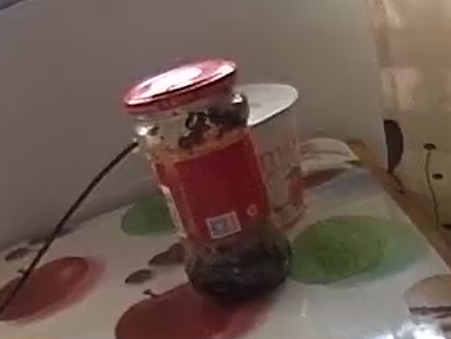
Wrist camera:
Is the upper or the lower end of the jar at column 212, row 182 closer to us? upper
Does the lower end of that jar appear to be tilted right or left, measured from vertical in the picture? right
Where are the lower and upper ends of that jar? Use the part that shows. column 253, row 297 and column 171, row 68
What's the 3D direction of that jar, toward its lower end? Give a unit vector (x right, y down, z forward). x=0.31, y=0.90, z=0.31
